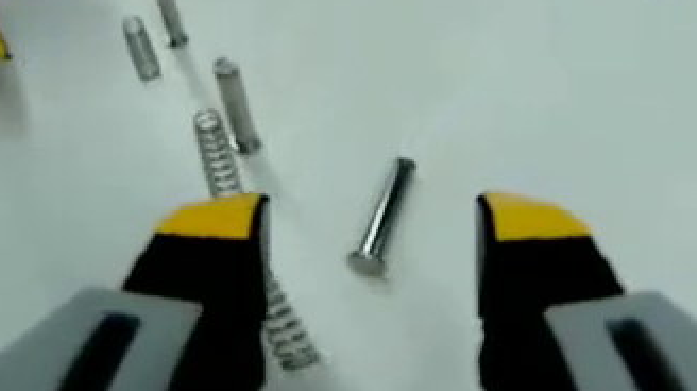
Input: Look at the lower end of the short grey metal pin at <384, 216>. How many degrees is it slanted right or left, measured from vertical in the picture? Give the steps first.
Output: Ends: lower <361, 274>; upper <406, 158>
Result: 21 degrees left
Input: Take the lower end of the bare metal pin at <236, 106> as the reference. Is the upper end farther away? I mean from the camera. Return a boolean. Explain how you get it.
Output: Ends: upper <223, 57>; lower <250, 154>
Axis, lower to upper (right, down, forward): [-0.01, -0.48, -0.88]
Result: False
